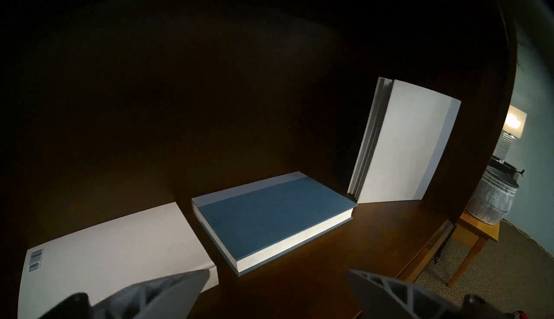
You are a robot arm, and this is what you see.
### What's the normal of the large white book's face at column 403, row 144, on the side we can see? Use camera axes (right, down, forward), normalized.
(0.25, 0.36, -0.90)

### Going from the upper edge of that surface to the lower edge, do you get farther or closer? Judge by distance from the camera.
farther

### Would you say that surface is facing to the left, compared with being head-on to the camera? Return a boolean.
false

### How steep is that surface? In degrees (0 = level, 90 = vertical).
89 degrees

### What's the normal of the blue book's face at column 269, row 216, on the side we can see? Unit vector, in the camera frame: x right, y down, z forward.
(0.10, -0.92, -0.37)

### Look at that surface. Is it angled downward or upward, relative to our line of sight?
up

